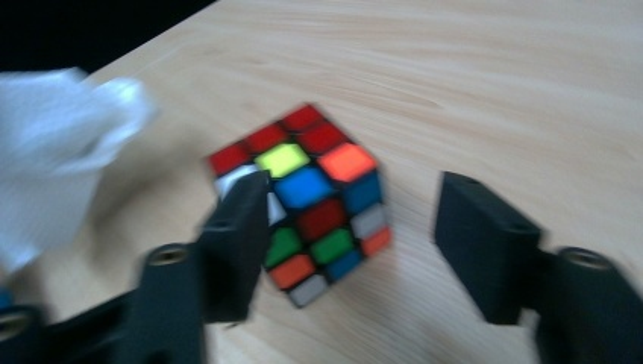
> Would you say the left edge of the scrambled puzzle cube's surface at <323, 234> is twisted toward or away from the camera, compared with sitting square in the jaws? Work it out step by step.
Normal (right, down, forward): [0.46, 0.56, -0.69]
Line between the fingertips: [1.00, 0.01, 0.01]
Result: toward
